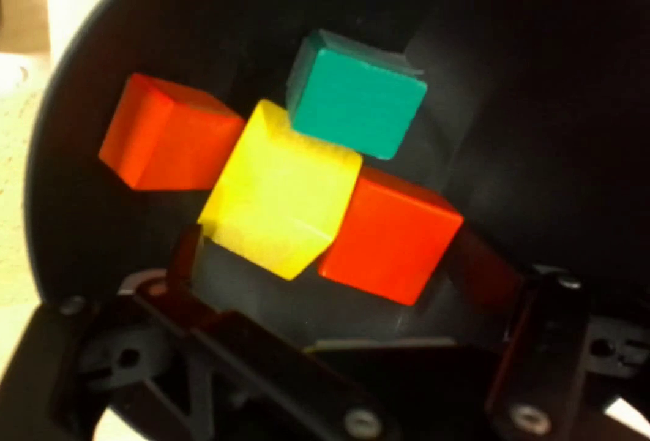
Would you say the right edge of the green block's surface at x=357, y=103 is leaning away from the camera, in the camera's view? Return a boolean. true
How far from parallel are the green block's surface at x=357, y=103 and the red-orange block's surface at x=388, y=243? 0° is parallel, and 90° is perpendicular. 6°
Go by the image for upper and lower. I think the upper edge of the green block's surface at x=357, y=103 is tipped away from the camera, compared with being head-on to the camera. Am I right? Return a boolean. false
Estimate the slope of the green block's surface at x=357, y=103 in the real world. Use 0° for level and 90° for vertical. 5°
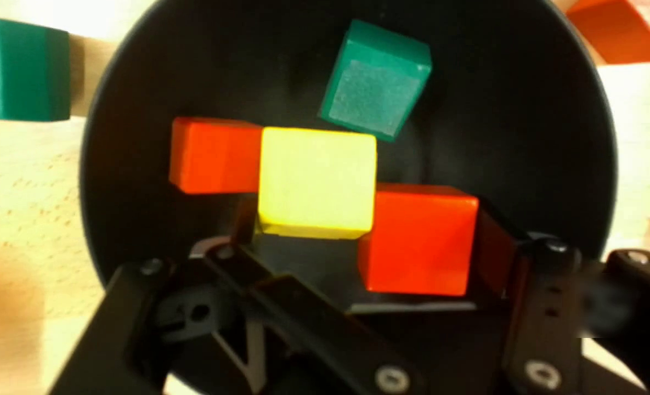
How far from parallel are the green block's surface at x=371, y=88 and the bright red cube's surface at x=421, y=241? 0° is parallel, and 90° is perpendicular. 29°
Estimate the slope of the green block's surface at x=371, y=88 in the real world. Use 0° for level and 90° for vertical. 26°
